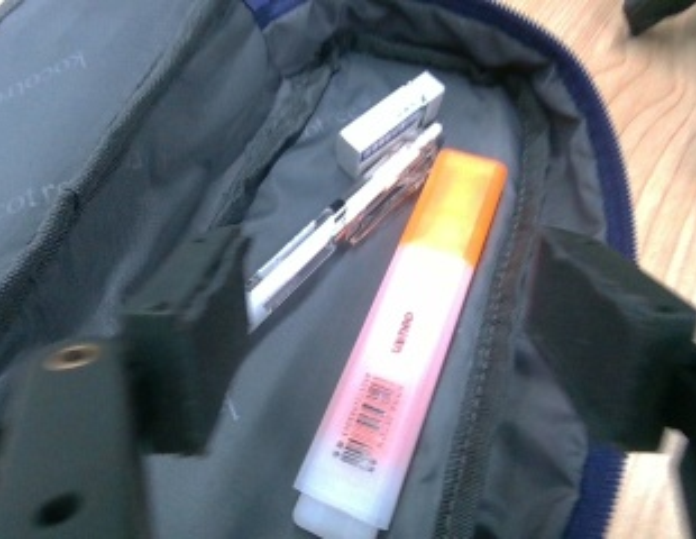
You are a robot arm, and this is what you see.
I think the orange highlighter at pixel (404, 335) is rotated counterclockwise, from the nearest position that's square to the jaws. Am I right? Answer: no
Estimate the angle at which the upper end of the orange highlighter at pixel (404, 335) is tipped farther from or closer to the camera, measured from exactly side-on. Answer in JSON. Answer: {"direction": "farther", "degrees": 23}
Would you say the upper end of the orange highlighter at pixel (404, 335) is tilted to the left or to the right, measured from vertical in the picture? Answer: right
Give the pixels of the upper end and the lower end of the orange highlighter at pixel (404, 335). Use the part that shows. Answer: (471, 153) and (330, 531)
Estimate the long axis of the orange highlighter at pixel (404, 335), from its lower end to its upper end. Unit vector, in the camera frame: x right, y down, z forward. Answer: [0.38, -0.83, 0.41]
